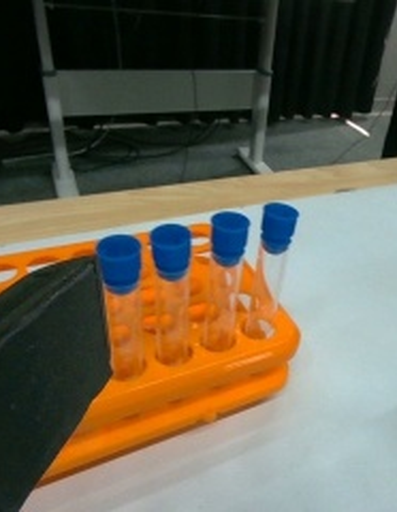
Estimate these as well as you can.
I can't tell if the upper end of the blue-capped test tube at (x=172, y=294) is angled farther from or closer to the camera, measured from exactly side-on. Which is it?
closer to the camera
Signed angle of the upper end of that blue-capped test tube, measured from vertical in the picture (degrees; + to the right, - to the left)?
-1
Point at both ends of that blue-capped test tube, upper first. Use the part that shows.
(x=171, y=225) and (x=173, y=364)
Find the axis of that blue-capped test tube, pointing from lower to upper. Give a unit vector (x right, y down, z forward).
[0.03, -0.76, -0.65]
